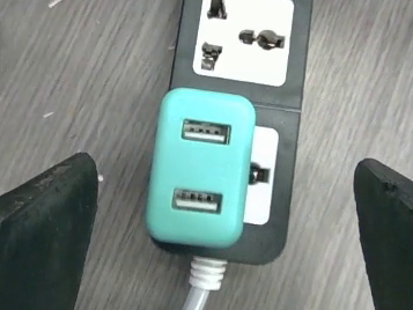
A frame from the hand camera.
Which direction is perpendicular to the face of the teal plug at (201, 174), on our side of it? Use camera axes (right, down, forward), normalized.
x=0.05, y=-0.04, z=-1.00
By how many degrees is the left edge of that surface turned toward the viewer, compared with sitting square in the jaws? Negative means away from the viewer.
6
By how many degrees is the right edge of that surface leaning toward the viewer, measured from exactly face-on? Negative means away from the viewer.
-3
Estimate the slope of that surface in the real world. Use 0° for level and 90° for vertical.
2 degrees.
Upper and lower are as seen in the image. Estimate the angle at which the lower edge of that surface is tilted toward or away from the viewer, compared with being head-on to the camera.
0 degrees.
